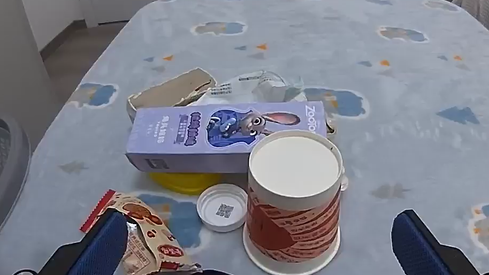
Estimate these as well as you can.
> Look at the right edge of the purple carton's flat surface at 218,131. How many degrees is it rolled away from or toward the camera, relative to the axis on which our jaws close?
toward the camera by 6 degrees
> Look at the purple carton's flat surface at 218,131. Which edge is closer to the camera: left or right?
the right edge
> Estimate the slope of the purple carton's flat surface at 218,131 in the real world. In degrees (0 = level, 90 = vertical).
15 degrees
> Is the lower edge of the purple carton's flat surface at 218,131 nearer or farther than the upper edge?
nearer
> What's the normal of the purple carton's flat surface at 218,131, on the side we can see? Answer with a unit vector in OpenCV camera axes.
x=-0.14, y=-0.53, z=-0.84
